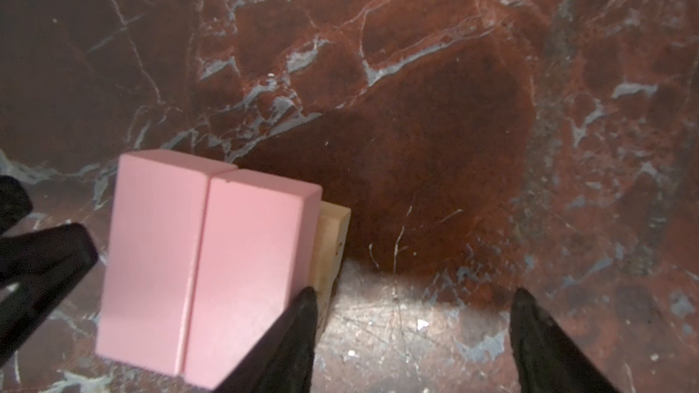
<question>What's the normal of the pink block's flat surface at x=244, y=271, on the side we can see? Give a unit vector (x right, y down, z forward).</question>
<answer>x=-0.29, y=0.22, z=-0.93</answer>
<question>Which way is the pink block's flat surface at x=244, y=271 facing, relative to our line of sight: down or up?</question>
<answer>Down.</answer>
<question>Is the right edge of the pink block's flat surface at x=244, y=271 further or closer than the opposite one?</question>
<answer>Closer.</answer>
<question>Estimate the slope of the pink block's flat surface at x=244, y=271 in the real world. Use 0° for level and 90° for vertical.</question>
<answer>1 degree.</answer>
